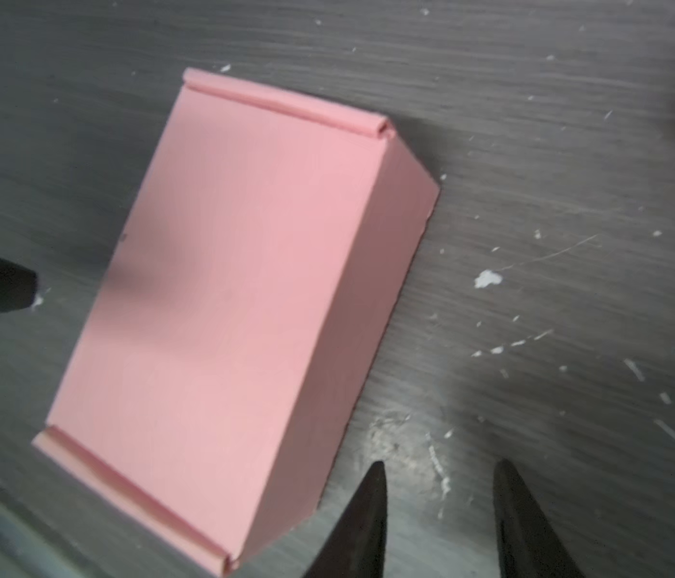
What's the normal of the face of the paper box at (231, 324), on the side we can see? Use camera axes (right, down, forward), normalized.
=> [-0.50, -0.14, -0.86]
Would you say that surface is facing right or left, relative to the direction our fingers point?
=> left
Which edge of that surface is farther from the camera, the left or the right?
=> left
